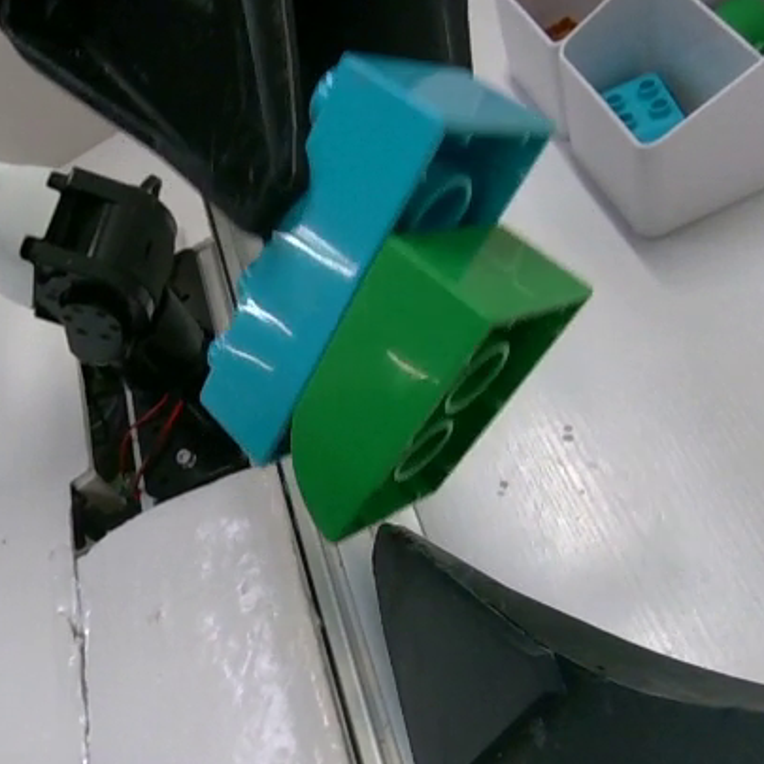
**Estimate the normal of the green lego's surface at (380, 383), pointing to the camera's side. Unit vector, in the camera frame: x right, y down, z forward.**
(-0.59, 0.17, -0.79)

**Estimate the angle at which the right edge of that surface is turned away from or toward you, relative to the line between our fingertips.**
50 deg toward

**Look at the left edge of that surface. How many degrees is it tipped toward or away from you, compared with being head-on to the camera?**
37 deg away

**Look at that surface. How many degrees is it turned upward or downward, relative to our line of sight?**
13 deg down

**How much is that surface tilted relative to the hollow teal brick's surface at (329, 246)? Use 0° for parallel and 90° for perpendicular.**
2 deg

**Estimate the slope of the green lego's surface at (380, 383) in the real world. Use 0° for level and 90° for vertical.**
44 deg

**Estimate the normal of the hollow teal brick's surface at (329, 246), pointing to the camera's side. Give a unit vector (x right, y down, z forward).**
(-0.56, 0.17, -0.81)

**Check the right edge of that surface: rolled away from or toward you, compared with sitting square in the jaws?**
toward

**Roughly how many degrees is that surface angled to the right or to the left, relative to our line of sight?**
38 deg left

